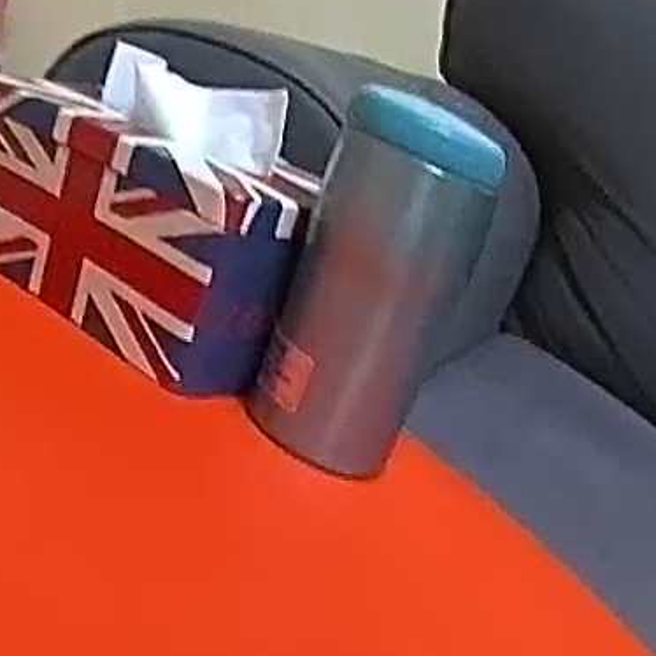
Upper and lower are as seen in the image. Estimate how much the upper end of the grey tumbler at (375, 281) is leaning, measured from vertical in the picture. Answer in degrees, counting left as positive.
-21
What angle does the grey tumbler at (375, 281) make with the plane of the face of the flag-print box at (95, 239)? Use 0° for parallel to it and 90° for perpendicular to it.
1°.
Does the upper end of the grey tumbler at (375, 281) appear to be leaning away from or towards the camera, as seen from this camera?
Towards.
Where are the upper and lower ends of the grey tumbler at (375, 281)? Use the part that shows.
(437, 105) and (302, 457)
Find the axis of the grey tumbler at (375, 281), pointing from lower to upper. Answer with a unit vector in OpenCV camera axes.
[0.38, -0.88, -0.29]
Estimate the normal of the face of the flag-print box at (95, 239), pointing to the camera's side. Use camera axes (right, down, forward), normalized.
[-0.58, 0.03, -0.81]
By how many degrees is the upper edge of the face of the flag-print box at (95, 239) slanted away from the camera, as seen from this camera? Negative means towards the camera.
-2
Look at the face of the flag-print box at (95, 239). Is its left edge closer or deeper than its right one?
Deeper.
